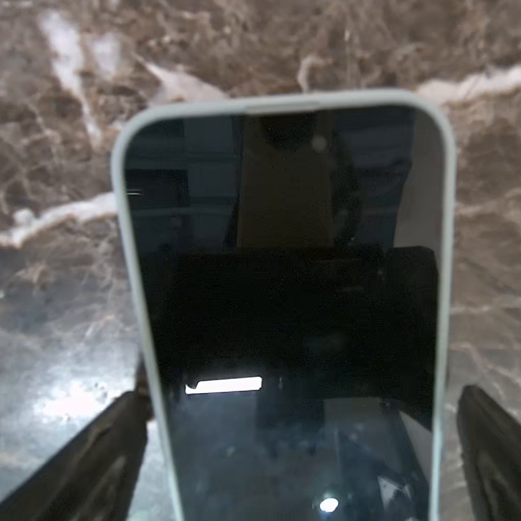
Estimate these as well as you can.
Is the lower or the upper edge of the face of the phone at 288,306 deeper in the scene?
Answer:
The lower edge
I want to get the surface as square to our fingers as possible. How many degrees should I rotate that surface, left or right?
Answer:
Turn it left by 3°
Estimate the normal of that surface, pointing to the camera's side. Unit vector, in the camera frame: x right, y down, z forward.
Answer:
x=-0.06, y=0.35, z=-0.93
